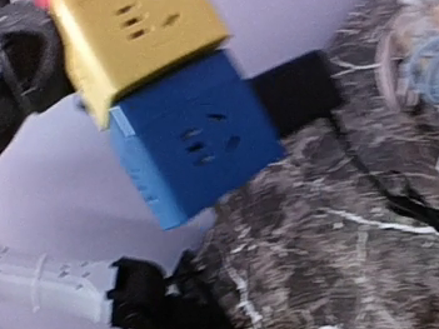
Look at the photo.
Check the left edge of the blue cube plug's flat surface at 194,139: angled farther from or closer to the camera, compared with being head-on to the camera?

closer

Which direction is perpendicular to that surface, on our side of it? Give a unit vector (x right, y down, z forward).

x=0.29, y=-0.04, z=-0.96

